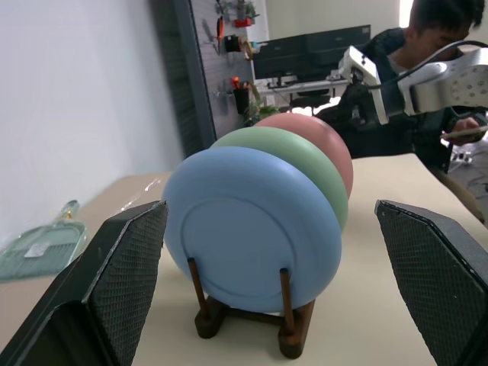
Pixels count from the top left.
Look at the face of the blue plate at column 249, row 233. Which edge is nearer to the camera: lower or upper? the upper edge
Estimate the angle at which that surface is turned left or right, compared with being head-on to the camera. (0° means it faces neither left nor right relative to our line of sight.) 21 degrees left
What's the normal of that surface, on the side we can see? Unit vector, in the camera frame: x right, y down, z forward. (-0.32, 0.41, -0.85)
